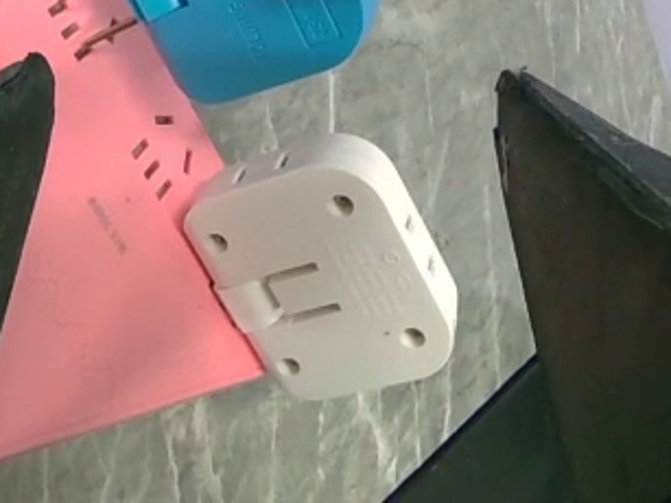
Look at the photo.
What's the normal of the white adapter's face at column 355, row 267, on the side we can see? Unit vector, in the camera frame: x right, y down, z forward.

x=-0.28, y=0.54, z=-0.79

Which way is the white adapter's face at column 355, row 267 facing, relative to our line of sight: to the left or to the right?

left

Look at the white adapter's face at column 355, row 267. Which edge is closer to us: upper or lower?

upper

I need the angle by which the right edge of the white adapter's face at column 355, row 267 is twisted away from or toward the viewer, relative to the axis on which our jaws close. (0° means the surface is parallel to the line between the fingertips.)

toward by 17°

